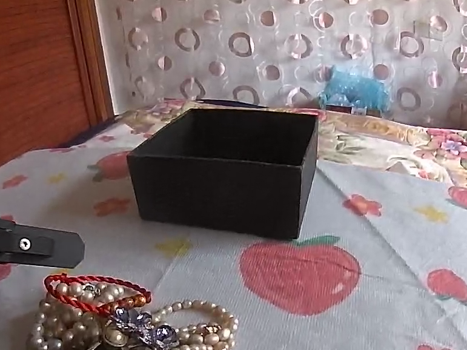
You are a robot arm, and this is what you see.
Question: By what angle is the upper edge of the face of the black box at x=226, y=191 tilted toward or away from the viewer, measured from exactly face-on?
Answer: 29 degrees toward

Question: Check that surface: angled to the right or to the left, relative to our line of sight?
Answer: left

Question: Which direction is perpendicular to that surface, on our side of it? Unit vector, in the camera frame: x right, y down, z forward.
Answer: [-0.28, 0.42, -0.86]

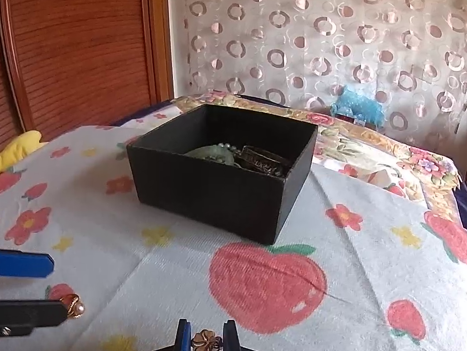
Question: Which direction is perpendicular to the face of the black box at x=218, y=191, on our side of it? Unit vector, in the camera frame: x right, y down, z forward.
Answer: [-0.42, 0.46, -0.79]

